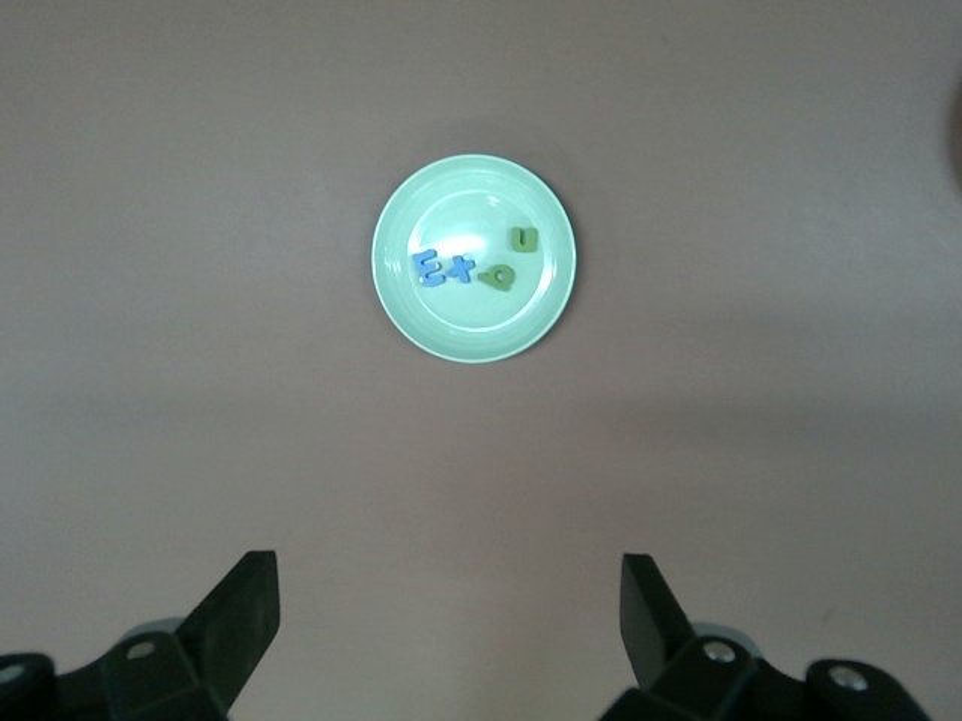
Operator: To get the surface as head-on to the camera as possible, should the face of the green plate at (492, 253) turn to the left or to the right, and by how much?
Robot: turn it to the right by 6 degrees
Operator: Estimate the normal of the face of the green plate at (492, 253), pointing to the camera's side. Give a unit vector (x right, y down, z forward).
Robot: (-0.12, 0.16, -0.98)
